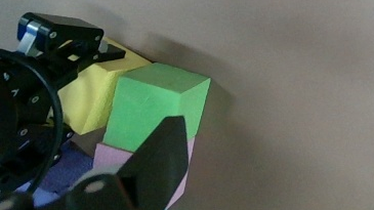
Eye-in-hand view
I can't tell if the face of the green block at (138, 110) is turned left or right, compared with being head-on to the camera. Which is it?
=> left
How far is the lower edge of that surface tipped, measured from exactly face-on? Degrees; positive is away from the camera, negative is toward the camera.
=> 18
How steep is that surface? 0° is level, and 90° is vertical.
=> 1°
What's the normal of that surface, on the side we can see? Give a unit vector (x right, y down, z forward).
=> (-0.46, 0.25, -0.85)
